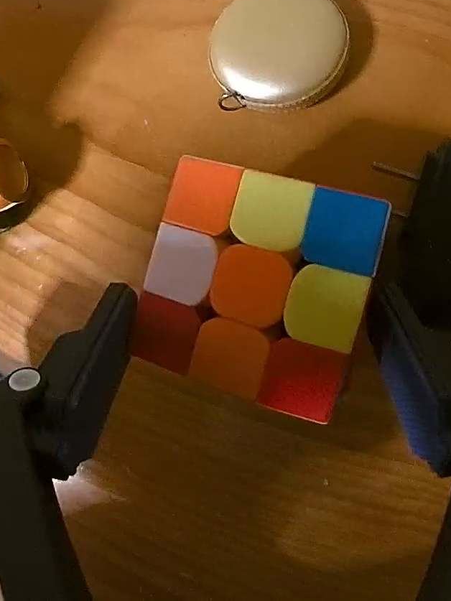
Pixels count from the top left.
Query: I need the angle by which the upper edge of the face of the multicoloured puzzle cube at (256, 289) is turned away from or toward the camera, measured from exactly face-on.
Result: 2 deg toward the camera
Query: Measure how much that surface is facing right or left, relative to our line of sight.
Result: 12 deg left
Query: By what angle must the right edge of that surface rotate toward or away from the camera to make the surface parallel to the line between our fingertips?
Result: turn it 13 deg away from the camera
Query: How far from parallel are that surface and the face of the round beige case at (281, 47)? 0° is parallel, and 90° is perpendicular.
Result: 3 deg
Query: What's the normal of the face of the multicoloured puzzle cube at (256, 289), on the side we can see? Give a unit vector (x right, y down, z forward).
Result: (-0.28, 0.06, -0.96)
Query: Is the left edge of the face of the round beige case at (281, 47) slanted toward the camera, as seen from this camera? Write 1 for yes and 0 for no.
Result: 0
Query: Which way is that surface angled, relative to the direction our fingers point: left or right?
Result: left
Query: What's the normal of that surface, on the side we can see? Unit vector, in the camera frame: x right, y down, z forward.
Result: (-0.33, 0.07, -0.94)
